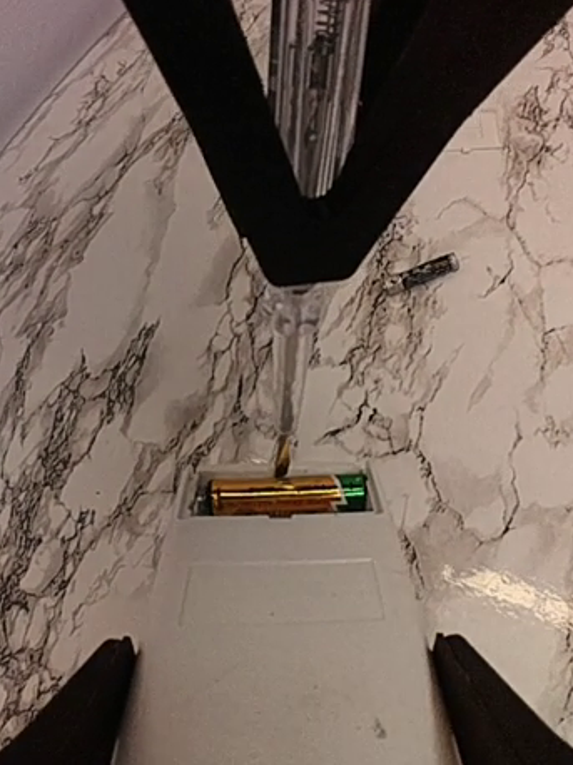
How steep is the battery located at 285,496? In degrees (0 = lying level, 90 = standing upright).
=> 19°
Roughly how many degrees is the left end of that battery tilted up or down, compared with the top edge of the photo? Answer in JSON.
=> {"direction": "down", "degrees": 2}
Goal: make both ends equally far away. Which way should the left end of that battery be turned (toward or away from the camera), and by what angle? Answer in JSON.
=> {"turn": "away", "degrees": 3}
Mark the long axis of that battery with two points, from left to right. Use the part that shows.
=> 204,498 and 367,493
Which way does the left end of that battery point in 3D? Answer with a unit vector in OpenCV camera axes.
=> [-1.00, 0.02, -0.05]
